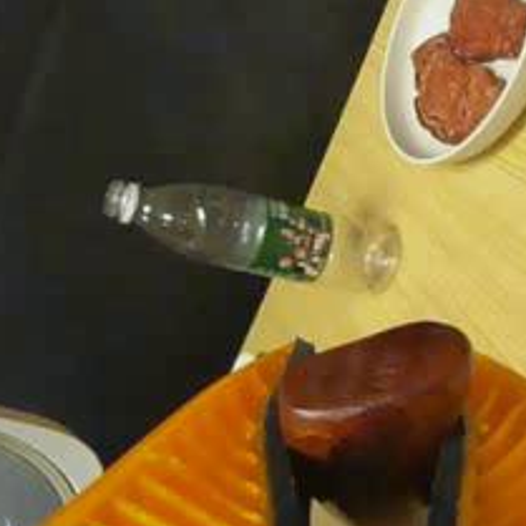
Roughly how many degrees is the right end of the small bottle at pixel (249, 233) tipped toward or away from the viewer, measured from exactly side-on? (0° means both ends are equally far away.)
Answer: 14° away from the viewer.
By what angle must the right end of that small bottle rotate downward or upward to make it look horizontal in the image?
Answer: Turn it 12° upward.
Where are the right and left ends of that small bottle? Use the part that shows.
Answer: (397, 263) and (103, 198)
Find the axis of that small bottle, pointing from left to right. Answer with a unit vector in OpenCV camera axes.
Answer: [0.94, 0.22, 0.25]
